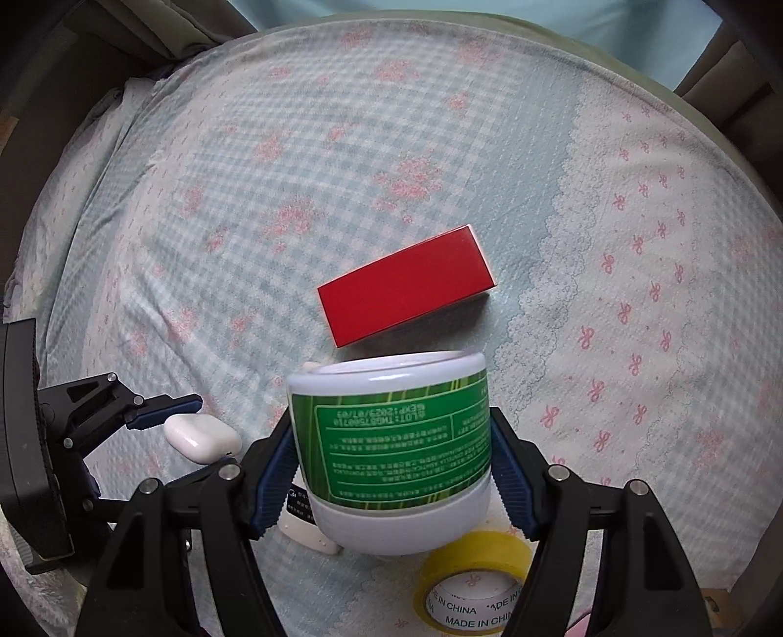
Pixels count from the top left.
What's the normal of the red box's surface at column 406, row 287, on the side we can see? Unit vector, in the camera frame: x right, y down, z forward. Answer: x=-0.21, y=-0.08, z=-0.97
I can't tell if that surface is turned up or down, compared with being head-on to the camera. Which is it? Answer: Up
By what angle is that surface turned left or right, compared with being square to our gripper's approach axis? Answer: Left by 13 deg
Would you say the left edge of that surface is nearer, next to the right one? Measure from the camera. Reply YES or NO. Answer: NO
